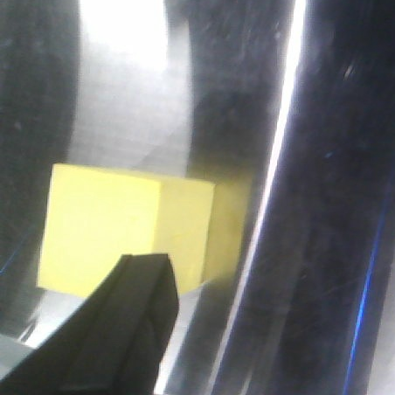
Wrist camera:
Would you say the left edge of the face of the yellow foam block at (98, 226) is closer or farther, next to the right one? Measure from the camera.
Farther.
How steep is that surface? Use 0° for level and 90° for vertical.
1 degree.
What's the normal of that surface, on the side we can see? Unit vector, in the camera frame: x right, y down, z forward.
[-0.43, -0.02, -0.90]
